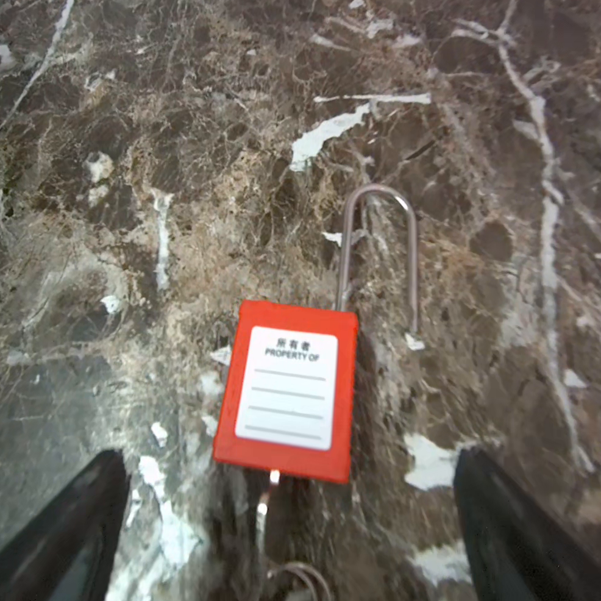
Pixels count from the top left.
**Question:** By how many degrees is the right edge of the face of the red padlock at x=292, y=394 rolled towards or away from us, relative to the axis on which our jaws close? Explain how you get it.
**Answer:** Normal (right, down, forward): x=-0.02, y=-0.37, z=-0.93
Line between the fingertips: x=1.00, y=-0.01, z=0.04
Result: 3 degrees towards us

